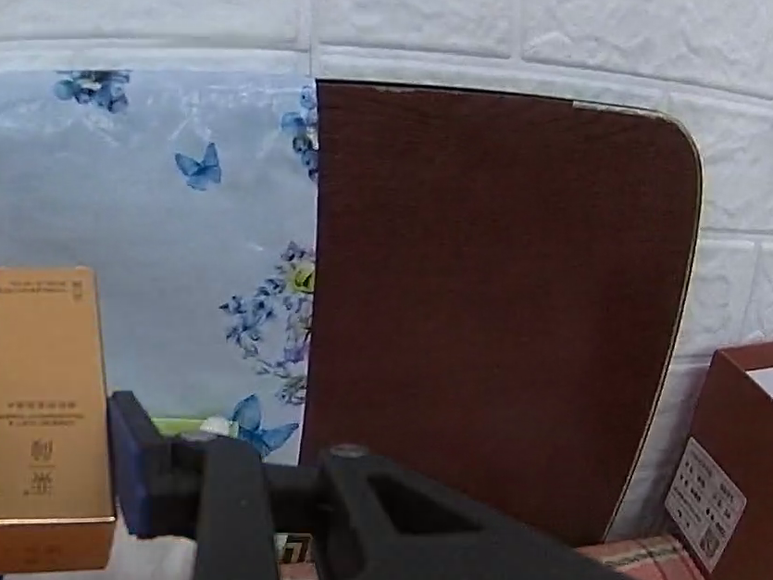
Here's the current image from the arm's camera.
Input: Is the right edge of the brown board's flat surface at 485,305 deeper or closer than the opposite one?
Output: Deeper
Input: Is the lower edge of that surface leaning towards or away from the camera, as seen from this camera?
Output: Away
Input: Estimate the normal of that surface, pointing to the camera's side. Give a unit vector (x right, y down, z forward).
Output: x=0.23, y=0.34, z=-0.91
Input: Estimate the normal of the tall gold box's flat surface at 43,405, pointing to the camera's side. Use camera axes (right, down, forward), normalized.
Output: x=0.28, y=-0.74, z=-0.61
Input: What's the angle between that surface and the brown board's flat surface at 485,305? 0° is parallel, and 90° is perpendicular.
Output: 68°
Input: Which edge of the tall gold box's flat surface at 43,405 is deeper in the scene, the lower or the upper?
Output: Upper
